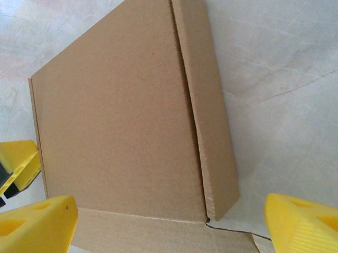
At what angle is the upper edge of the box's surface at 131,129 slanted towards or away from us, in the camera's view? 8 deg towards us
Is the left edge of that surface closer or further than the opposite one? further
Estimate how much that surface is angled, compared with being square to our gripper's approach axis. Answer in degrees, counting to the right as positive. -39
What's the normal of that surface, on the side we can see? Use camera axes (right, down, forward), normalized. [-0.61, 0.08, -0.79]
